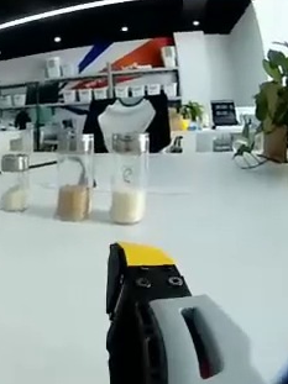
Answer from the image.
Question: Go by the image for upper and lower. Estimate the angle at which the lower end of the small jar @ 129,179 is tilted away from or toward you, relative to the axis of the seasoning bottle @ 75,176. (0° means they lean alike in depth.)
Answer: away by 4°

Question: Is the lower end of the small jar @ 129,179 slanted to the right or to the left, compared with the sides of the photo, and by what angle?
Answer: left by 4°

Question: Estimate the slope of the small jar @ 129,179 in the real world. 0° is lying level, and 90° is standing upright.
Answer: 88°

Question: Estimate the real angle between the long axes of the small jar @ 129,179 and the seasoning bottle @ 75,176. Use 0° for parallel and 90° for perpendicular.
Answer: 4°

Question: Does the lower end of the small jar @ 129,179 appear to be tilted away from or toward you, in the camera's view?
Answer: away

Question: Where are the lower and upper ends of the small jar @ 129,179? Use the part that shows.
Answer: 125,224 and 131,133

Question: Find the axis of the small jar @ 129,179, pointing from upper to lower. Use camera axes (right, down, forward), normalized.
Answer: x=-0.07, y=0.96, z=0.28

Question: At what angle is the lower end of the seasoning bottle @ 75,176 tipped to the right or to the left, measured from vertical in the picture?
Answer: left by 2°

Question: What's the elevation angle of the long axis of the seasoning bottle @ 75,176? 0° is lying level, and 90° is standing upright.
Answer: 88°

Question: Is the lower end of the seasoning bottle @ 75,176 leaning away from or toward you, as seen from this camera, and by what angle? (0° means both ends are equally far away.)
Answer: away by 10°

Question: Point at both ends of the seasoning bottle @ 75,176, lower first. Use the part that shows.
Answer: 73,220 and 75,132

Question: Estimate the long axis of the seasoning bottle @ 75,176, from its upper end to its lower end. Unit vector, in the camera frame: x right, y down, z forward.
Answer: x=-0.06, y=0.97, z=0.22

